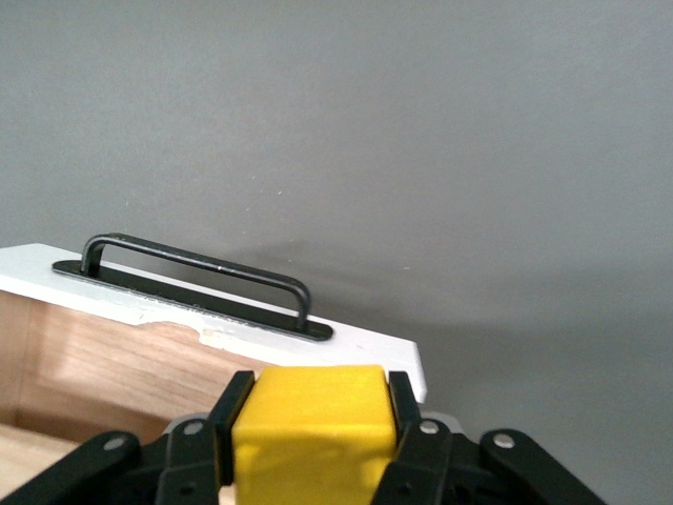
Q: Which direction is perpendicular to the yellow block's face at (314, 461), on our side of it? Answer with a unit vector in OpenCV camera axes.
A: [0.02, 0.16, -0.99]
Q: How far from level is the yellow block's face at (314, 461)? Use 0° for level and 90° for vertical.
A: 6°
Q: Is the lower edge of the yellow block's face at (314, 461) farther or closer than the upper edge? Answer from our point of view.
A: Farther
